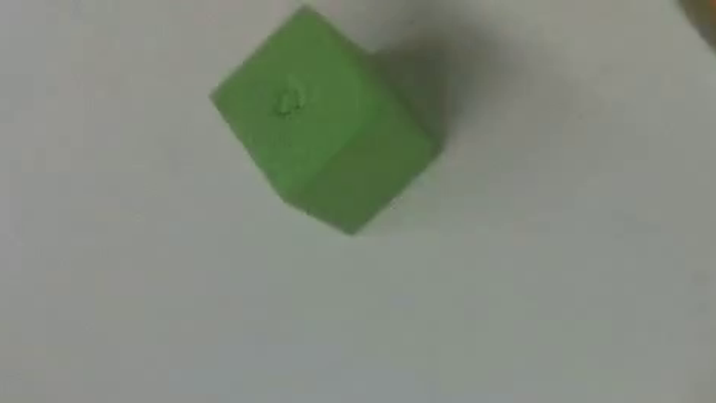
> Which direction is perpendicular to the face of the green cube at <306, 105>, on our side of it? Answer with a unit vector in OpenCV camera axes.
x=-0.39, y=-0.27, z=-0.88
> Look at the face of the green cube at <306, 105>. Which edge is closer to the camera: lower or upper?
The lower edge
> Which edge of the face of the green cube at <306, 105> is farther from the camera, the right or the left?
The left edge
